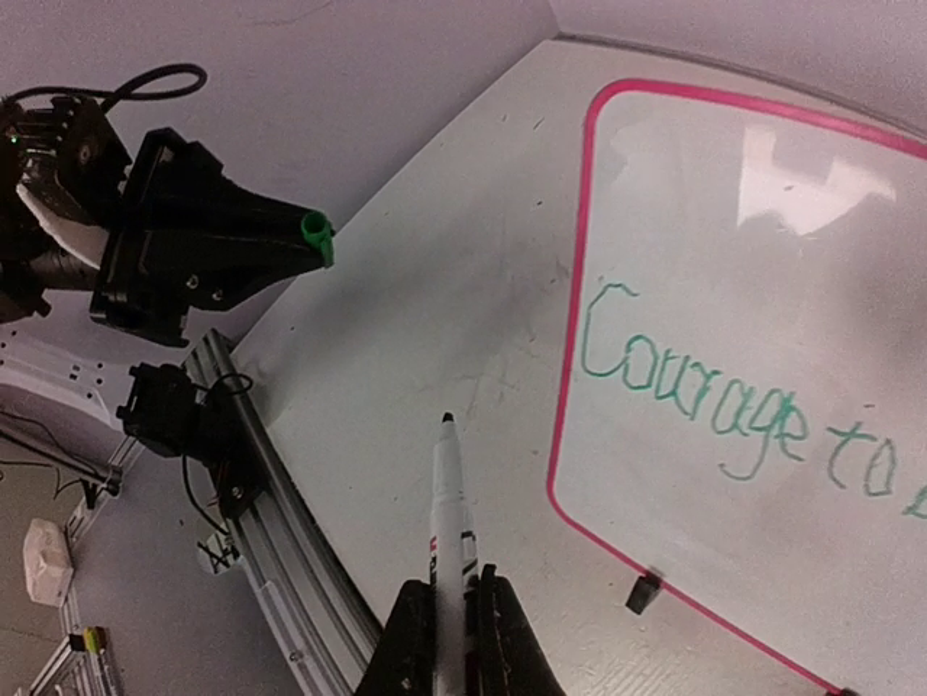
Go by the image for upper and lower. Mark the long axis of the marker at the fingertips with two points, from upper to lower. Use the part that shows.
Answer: x=448, y=413 and x=457, y=695
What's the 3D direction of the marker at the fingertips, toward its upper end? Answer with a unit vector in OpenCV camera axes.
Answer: (-0.04, -0.48, 0.87)
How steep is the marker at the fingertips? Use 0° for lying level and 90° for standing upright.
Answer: 25°
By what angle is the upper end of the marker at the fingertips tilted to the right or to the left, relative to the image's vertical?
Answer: 2° to the left
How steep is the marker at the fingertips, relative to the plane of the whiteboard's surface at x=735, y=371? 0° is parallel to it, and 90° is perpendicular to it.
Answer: 40°
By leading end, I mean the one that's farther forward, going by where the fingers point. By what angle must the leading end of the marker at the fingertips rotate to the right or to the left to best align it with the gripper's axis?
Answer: turn it 1° to the right
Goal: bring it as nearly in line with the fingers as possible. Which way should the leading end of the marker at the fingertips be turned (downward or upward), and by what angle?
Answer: turn it 3° downward
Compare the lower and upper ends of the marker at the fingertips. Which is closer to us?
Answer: the lower end
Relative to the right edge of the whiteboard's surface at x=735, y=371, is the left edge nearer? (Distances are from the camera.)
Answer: no
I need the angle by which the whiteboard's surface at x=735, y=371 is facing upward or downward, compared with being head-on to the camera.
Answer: 24° downward
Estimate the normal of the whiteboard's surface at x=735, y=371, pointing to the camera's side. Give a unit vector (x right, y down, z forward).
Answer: (-0.73, 0.35, -0.58)
